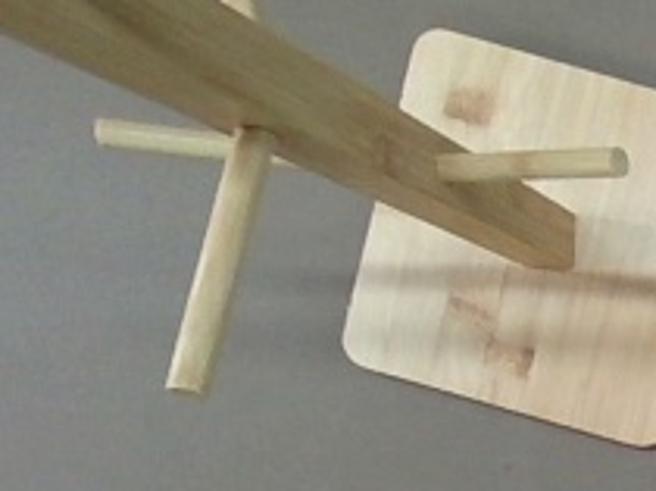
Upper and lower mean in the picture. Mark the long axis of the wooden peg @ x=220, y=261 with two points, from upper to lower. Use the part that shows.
x=256, y=128 and x=186, y=393

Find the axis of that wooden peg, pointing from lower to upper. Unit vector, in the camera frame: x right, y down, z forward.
x=0.24, y=-0.88, z=0.42

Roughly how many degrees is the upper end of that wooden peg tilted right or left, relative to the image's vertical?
Right by 15°

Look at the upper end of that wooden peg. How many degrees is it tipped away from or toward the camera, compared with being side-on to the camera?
Away by 23°

